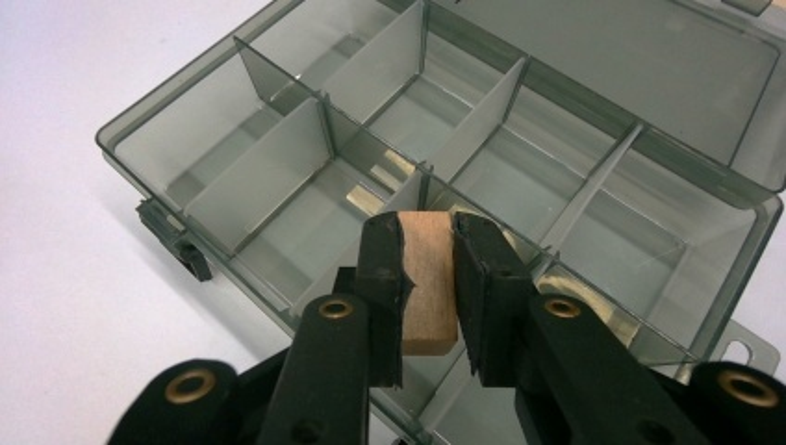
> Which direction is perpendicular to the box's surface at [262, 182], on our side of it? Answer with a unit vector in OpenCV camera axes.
(0.76, 0.60, -0.24)
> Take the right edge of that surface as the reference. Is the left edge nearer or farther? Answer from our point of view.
Nearer
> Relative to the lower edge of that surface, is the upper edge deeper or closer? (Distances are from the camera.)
Closer
